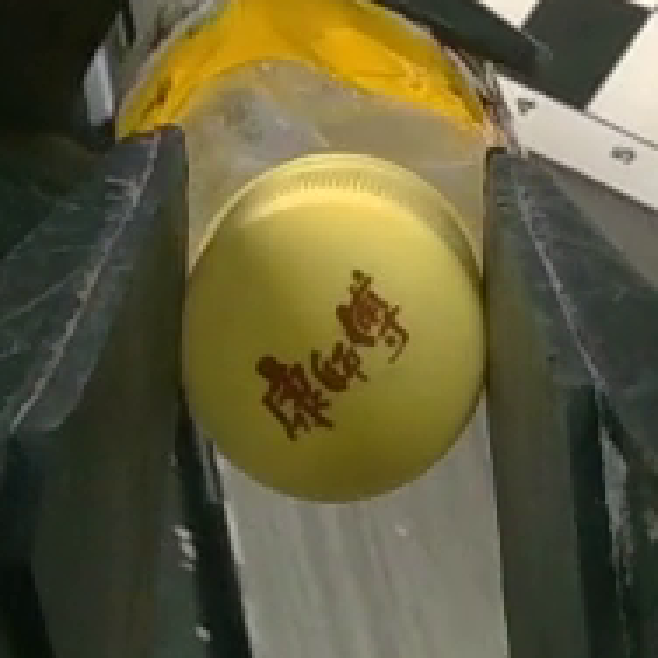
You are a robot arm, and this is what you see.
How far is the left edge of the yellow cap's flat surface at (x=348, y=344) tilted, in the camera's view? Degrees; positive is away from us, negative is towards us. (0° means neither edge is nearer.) 0
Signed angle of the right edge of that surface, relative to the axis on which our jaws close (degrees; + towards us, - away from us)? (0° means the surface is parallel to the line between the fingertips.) -1
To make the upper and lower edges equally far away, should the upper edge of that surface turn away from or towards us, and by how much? Turn it 16° away from us.
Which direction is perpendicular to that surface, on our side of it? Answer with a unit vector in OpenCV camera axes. [-0.01, 0.27, -0.96]
